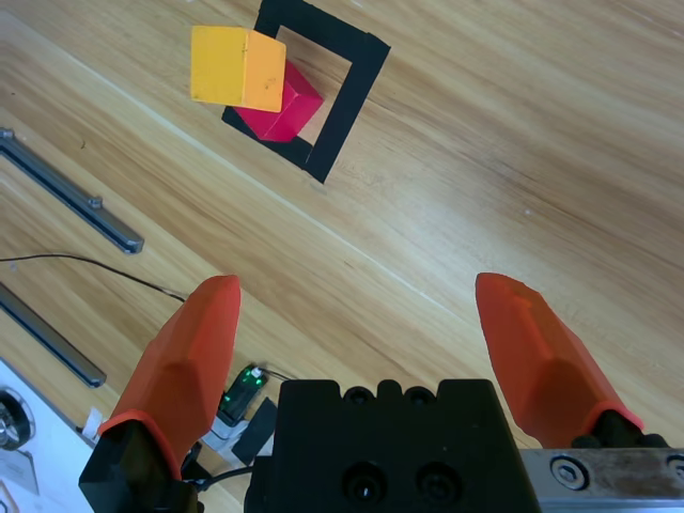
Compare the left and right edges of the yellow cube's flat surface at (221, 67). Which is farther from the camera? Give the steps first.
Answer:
Normal (right, down, forward): x=-0.41, y=0.22, z=-0.89
Result: Left
